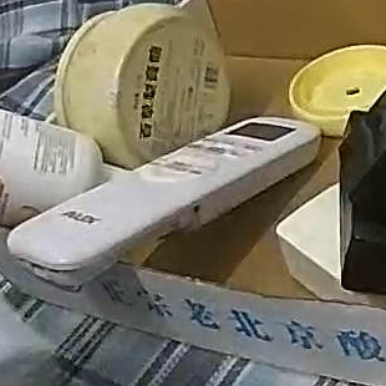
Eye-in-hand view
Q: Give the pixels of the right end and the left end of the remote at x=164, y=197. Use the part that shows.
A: x=316, y=131 and x=17, y=267
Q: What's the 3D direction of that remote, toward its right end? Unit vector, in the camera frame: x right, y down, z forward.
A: [0.70, -0.30, 0.65]
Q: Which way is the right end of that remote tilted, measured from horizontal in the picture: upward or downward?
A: Up.
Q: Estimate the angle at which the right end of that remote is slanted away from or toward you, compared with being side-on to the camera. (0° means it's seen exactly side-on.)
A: Away by 41°.
